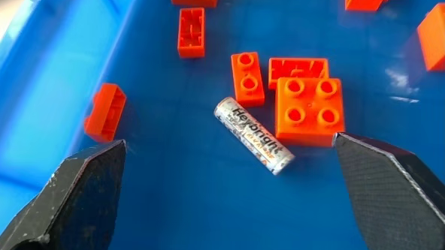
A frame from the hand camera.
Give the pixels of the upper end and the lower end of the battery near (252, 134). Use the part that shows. (220, 102) and (284, 168)
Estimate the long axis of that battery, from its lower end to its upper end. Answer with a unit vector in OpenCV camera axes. x=-0.65, y=-0.69, z=0.32
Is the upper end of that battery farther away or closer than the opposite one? farther away
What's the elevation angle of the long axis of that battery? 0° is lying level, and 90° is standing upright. 1°
